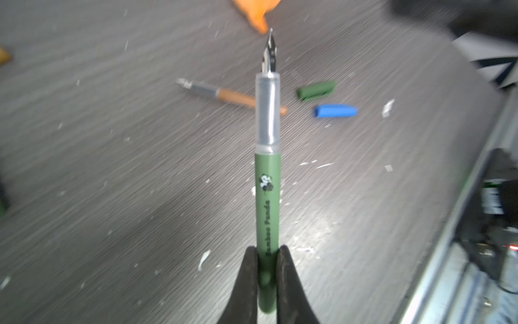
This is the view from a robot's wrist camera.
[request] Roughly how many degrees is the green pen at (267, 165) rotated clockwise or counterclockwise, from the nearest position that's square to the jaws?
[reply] 1 degree clockwise
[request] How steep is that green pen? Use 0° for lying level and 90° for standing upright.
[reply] 26 degrees
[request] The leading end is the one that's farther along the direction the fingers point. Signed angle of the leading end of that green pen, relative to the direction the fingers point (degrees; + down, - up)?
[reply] -74
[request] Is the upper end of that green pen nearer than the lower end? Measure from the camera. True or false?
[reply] true
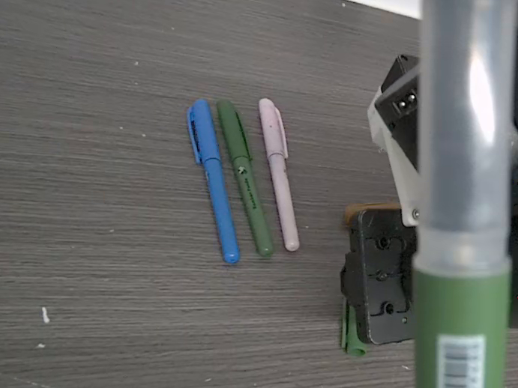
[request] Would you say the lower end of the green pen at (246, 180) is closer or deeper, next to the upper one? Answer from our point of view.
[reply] closer
